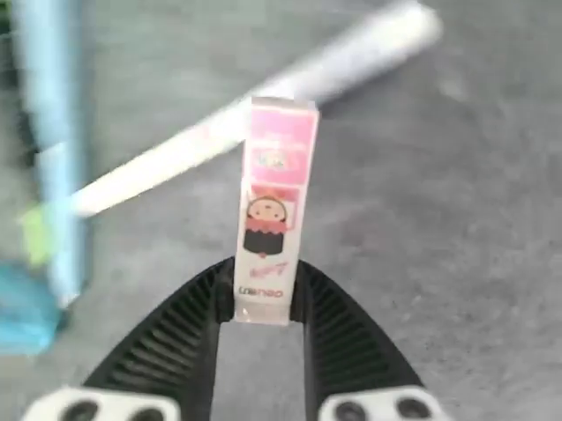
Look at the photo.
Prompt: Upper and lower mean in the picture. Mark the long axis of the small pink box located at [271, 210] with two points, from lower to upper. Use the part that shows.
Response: [259, 323] and [284, 98]

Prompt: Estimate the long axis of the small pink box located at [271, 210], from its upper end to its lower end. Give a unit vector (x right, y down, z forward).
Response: [-0.11, 0.85, 0.51]

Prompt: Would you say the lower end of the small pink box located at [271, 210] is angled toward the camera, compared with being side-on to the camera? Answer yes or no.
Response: No

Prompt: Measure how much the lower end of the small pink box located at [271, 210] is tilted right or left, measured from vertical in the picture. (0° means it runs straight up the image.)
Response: 6 degrees left

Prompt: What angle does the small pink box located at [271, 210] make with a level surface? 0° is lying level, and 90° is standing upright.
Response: 9 degrees

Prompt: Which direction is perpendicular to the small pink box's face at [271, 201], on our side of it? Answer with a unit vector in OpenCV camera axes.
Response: [-0.03, 0.51, -0.86]

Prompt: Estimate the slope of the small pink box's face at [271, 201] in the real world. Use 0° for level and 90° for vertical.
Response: 9 degrees

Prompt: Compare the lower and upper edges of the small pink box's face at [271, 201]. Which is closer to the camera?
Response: The upper edge

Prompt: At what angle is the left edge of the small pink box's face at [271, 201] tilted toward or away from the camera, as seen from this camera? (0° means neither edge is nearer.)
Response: 3 degrees away from the camera

